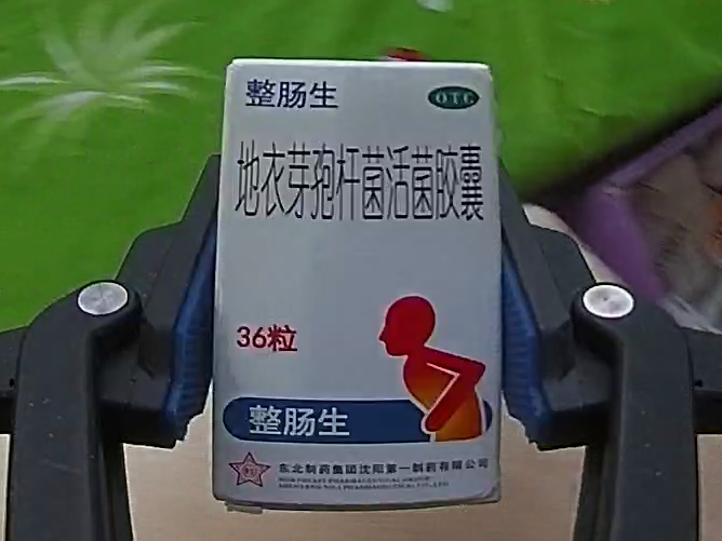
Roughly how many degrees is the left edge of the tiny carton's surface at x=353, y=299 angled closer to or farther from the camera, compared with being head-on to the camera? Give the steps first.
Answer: Normal (right, down, forward): (0.12, -0.04, -0.99)
Result: 6 deg closer.
